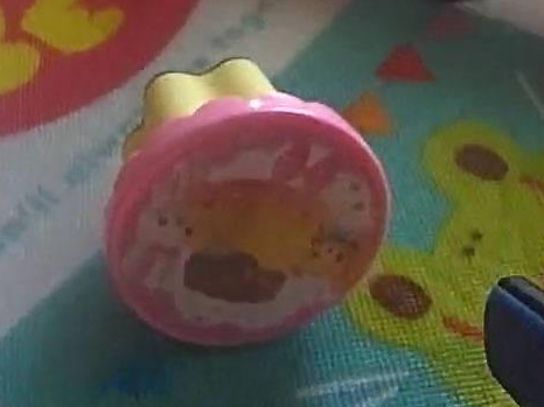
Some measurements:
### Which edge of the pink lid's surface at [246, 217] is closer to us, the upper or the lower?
the upper edge

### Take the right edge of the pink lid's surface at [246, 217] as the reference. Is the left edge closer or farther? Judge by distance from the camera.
closer

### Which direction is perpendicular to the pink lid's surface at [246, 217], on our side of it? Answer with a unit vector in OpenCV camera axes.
x=0.17, y=0.57, z=-0.80

